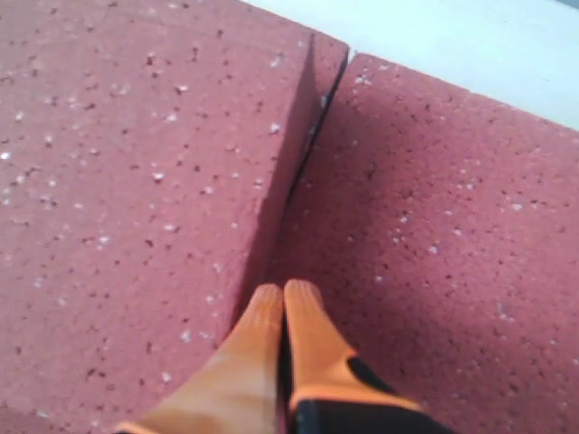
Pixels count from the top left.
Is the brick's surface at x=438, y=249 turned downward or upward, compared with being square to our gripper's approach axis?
up
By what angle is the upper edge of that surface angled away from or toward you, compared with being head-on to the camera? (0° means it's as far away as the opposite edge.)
0°
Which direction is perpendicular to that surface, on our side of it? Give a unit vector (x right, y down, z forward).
x=-0.08, y=-0.06, z=-0.99
